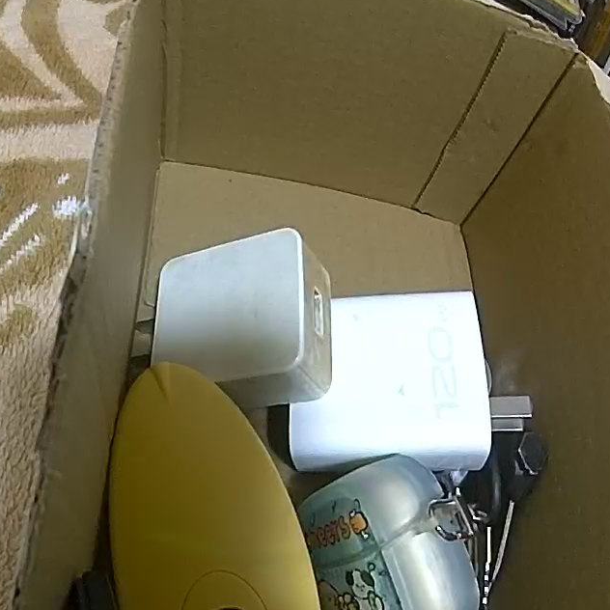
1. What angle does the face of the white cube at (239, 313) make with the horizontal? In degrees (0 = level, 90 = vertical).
32°
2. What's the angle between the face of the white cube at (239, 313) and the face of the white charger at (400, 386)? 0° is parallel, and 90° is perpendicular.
11°
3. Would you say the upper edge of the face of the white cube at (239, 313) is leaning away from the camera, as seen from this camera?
Yes
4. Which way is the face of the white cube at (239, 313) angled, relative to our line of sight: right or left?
Left
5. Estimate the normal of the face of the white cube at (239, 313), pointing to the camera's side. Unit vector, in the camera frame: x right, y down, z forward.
x=-0.32, y=-0.43, z=-0.84
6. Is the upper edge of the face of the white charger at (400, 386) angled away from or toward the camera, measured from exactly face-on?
Away
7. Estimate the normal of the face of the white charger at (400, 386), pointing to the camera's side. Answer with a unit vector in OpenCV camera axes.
x=-0.13, y=-0.49, z=-0.86
